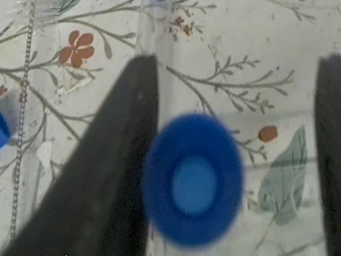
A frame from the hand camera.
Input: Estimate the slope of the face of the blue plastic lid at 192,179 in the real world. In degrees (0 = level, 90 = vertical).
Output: 17 deg
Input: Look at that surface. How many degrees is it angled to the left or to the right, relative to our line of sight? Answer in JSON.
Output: {"direction": "none", "degrees": 0}
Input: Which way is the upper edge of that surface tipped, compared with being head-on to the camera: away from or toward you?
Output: Toward
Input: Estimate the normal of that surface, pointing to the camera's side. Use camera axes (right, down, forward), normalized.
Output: x=-0.04, y=0.17, z=-0.98
